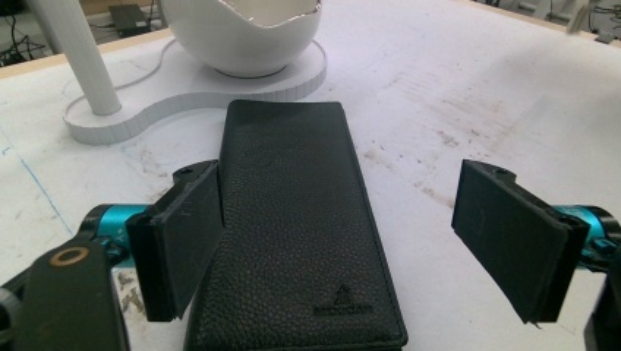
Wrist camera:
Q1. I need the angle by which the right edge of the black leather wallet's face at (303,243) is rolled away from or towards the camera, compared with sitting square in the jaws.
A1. away from the camera by 4 degrees

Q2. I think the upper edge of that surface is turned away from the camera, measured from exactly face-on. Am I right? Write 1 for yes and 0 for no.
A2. 1

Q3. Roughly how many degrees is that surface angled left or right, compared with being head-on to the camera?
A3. right by 4 degrees

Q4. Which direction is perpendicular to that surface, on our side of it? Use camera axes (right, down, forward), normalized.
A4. (0.07, -0.71, -0.70)

